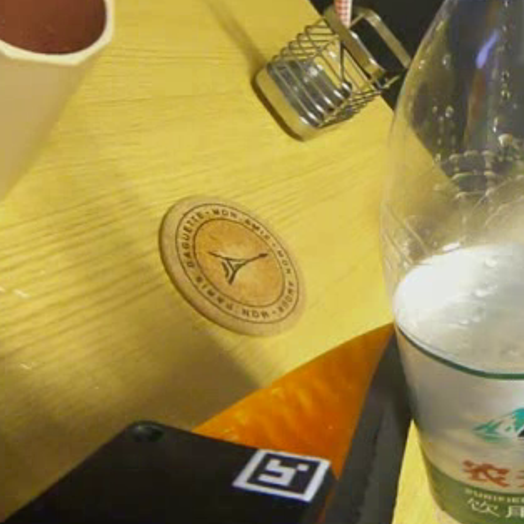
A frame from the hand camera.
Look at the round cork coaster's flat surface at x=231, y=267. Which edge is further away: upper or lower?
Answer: the upper edge
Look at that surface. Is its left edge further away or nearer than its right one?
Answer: nearer
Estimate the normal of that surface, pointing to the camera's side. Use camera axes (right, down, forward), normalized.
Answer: x=0.51, y=-0.49, z=-0.71
